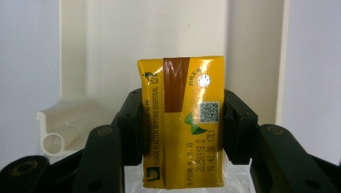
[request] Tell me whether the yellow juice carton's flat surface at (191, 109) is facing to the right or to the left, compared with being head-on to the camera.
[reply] Right.
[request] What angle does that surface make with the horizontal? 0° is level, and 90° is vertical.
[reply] 9 degrees.
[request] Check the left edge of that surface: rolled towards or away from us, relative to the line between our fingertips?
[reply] Towards.
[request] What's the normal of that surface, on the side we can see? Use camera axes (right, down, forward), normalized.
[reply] x=0.17, y=0.04, z=-0.99
